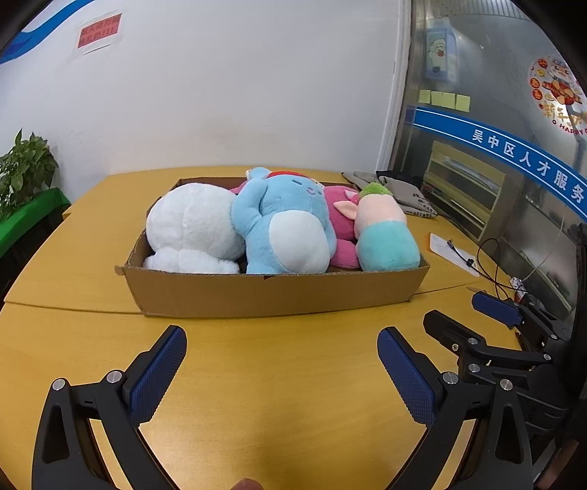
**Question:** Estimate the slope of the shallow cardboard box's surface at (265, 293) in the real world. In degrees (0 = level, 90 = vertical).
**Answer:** 85 degrees.

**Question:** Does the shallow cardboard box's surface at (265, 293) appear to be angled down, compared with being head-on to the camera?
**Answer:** Yes.

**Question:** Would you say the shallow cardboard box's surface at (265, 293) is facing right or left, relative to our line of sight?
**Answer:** Right.

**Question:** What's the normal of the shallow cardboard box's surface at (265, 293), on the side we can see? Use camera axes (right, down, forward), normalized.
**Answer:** (0.20, 0.64, -0.75)

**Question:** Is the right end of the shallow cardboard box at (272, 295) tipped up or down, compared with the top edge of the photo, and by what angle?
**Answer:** Up by 2 degrees.

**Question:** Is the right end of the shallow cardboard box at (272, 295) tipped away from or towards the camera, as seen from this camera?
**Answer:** Away.

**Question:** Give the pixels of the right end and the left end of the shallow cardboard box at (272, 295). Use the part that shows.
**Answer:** (430, 284) and (114, 294)

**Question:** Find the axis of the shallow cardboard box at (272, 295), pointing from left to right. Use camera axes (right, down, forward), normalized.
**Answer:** (0.96, 0.01, 0.27)

